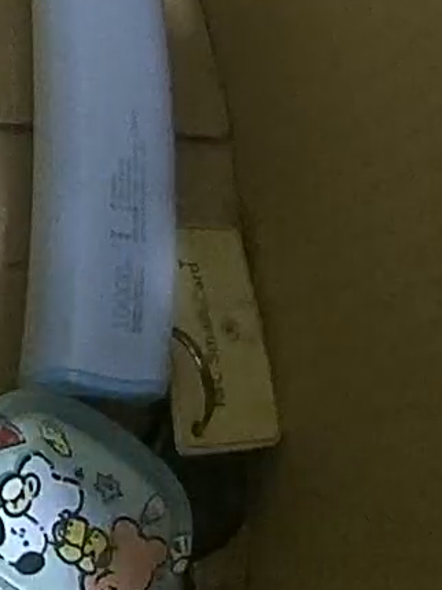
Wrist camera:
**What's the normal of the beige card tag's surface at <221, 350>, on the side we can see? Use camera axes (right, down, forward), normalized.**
[0.65, -0.37, -0.67]

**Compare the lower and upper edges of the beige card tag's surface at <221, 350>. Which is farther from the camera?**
upper

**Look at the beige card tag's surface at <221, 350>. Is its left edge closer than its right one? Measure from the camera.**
yes

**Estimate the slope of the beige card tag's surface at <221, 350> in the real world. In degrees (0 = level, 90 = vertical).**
15 degrees

